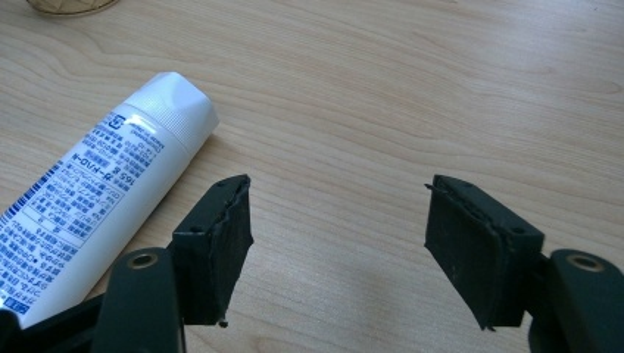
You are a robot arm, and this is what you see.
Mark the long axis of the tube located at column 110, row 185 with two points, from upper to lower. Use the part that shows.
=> column 190, row 83 and column 1, row 321
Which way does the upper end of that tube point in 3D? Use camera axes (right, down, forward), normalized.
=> [0.44, -0.83, 0.35]
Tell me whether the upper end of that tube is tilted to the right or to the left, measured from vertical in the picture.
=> Right.
